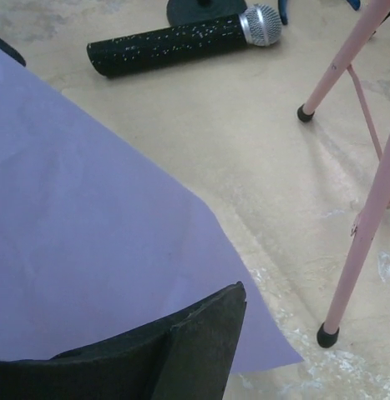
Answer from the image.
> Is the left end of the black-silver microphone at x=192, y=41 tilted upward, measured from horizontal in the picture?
nope
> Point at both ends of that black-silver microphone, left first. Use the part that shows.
x=91, y=63 and x=281, y=22
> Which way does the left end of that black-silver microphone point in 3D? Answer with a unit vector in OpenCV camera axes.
(-0.93, 0.28, 0.24)
